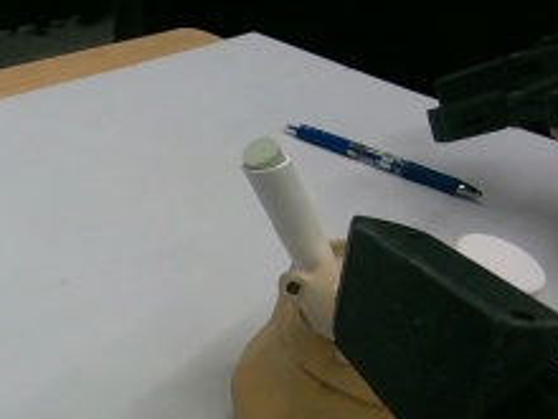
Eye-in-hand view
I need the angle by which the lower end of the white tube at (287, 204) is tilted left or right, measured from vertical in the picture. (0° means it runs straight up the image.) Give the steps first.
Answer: Ends: lower (320, 267); upper (253, 141)
Result: 28 degrees right
